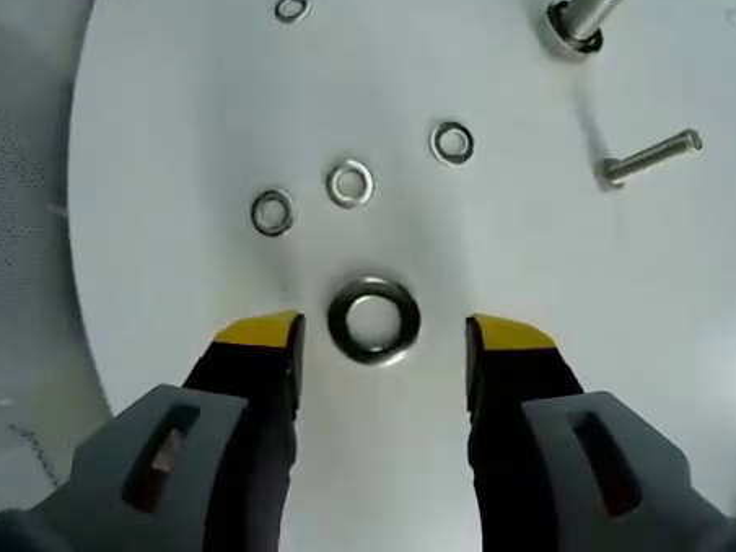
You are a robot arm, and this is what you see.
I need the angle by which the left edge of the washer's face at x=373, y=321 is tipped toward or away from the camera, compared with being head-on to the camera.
0 degrees
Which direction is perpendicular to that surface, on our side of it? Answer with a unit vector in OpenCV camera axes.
(-0.01, 0.07, -1.00)
